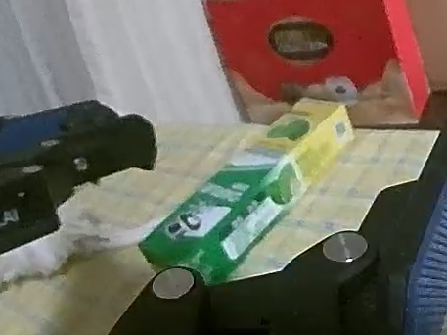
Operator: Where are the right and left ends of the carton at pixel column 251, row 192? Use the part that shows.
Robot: column 344, row 107 and column 162, row 278
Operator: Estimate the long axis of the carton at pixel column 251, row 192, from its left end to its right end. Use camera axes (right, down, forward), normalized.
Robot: x=0.69, y=-0.57, z=0.44
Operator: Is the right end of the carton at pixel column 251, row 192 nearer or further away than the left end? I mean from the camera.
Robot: Further away
